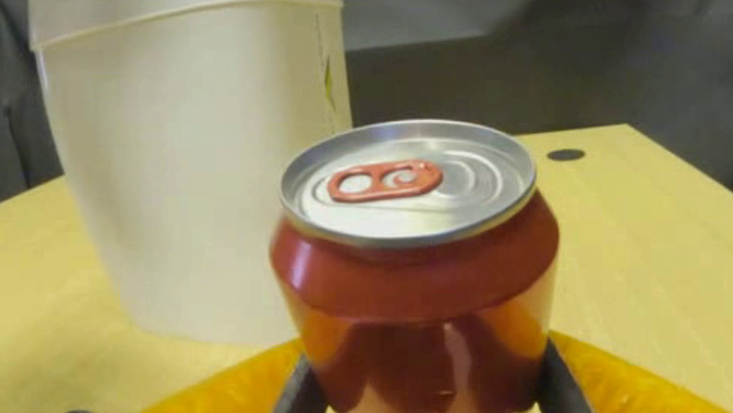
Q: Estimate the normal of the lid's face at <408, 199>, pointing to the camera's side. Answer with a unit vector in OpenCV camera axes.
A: (-0.16, -0.76, -0.63)
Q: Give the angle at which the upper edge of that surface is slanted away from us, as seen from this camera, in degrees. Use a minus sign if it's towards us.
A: 50
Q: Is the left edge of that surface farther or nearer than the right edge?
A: Farther.
